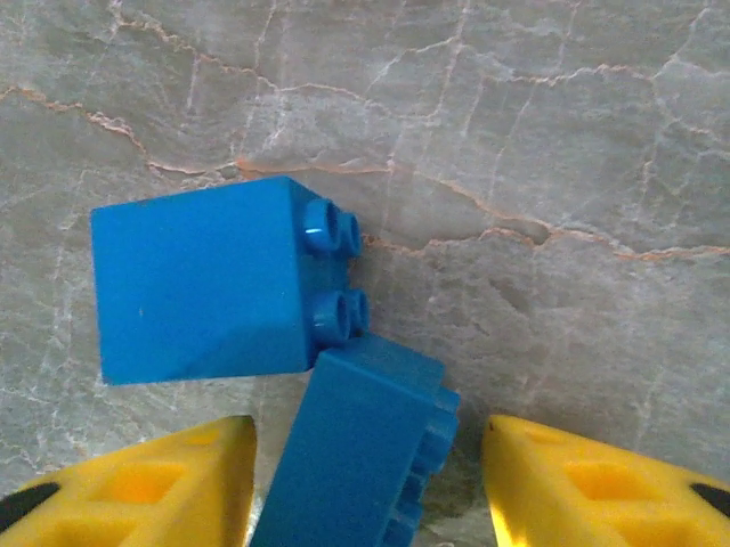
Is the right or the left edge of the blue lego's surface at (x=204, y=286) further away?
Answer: Left.
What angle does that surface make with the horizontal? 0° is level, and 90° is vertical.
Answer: 1 degree.
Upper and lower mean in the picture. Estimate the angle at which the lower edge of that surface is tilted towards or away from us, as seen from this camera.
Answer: 0 degrees.
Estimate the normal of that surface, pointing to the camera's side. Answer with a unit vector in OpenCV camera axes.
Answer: [-0.23, -0.02, -0.97]
